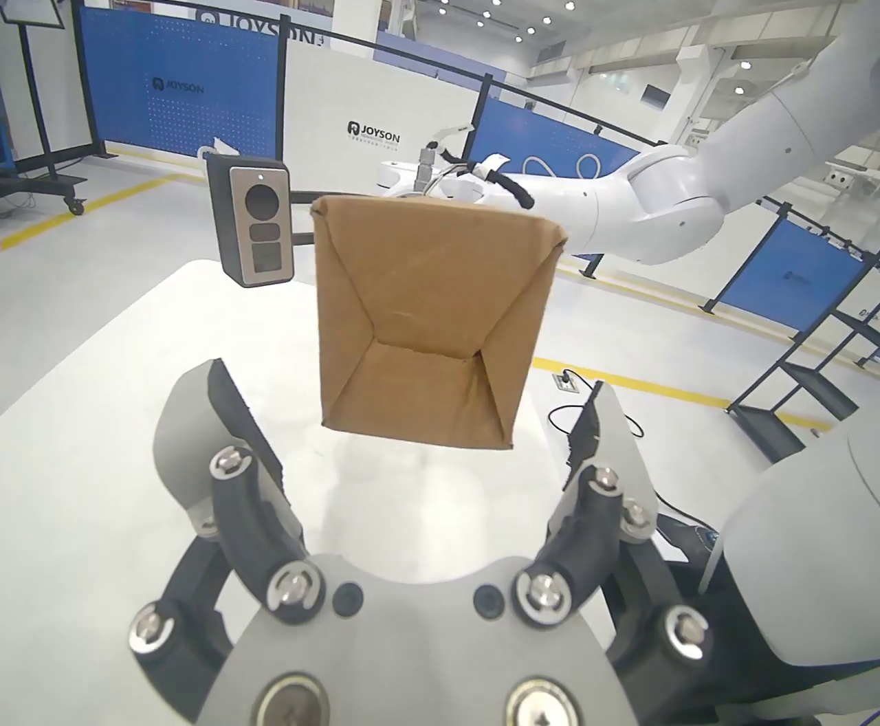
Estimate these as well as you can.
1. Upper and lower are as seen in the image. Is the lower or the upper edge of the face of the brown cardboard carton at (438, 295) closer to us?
Upper.
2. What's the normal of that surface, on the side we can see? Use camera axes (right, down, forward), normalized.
[-0.03, 0.52, -0.86]
